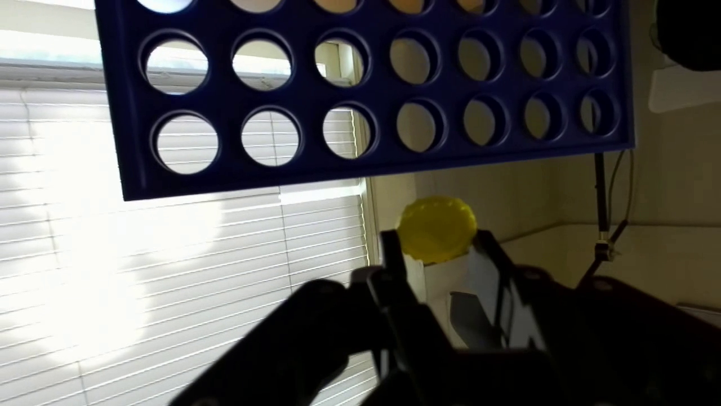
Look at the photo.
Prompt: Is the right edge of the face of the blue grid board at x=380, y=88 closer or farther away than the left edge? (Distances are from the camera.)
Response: farther away

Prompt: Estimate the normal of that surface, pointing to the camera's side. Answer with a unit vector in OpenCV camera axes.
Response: [0.27, 0.04, -0.96]

